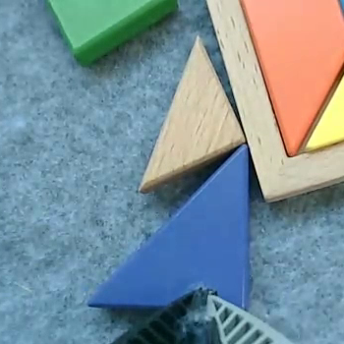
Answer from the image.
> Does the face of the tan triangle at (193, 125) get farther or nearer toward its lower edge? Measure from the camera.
Nearer.
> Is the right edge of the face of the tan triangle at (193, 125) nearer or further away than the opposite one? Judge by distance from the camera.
Nearer.
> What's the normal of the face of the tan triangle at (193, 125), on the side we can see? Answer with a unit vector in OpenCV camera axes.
x=-0.27, y=-0.20, z=-0.94
